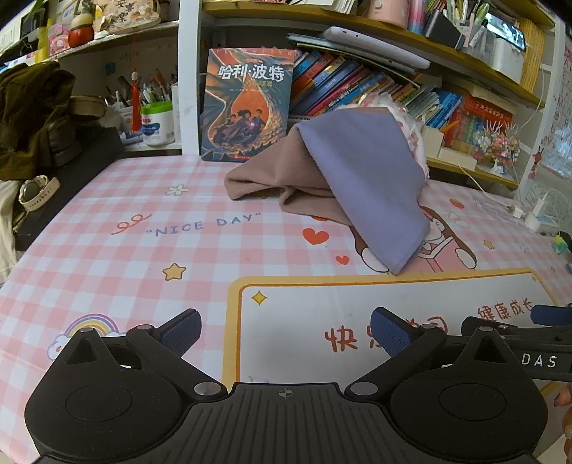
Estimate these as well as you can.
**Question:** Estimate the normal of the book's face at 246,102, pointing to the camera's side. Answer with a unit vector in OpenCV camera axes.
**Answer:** [-0.09, 0.39, -0.92]

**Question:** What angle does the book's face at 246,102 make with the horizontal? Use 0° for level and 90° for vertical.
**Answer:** 77 deg.

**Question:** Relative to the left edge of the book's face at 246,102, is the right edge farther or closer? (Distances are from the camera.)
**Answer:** Closer.

